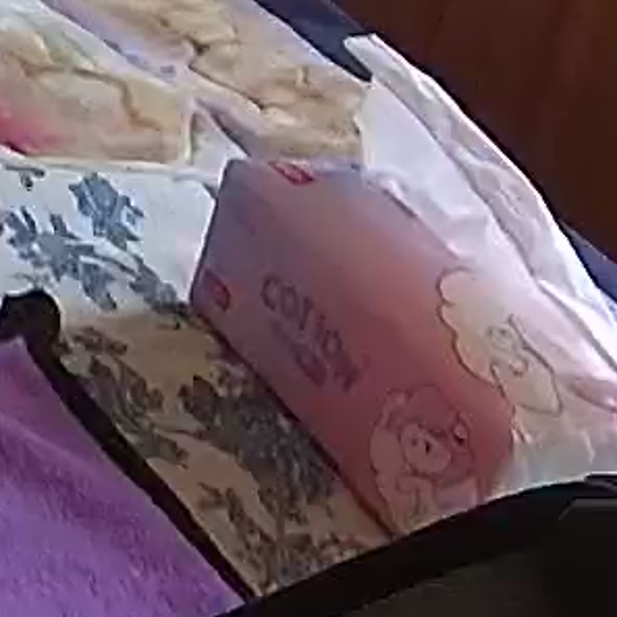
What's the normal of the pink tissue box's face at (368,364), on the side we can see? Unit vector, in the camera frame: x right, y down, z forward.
x=-0.75, y=-0.02, z=-0.67
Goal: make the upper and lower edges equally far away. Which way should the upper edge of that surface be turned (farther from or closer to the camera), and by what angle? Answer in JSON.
{"turn": "none", "degrees": 0}
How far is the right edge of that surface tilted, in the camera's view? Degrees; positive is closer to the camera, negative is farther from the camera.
46
